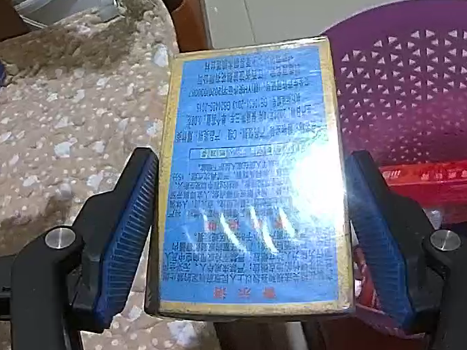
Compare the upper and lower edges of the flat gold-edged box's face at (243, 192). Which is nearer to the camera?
the lower edge
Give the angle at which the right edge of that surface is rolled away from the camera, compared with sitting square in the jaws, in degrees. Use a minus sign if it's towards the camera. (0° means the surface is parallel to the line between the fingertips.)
-9
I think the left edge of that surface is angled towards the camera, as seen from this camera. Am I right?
no
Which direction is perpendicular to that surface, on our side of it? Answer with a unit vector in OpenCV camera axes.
[-0.19, -0.37, -0.91]
